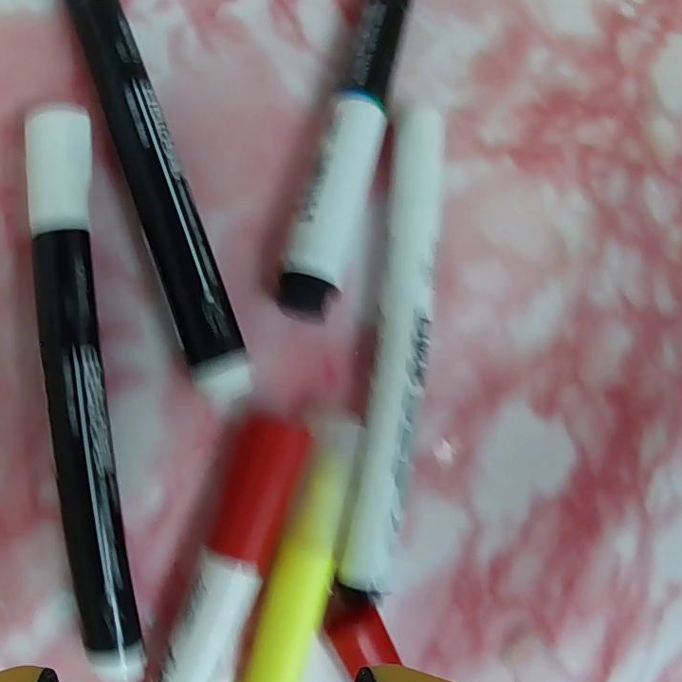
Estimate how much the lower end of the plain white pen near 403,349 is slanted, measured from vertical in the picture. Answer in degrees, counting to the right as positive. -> -7
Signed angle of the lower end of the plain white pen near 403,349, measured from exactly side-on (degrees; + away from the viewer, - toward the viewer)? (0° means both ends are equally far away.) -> -11
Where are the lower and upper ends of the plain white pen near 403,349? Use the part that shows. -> 362,593 and 422,104
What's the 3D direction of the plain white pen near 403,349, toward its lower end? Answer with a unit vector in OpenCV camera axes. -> x=-0.14, y=0.98, z=-0.16
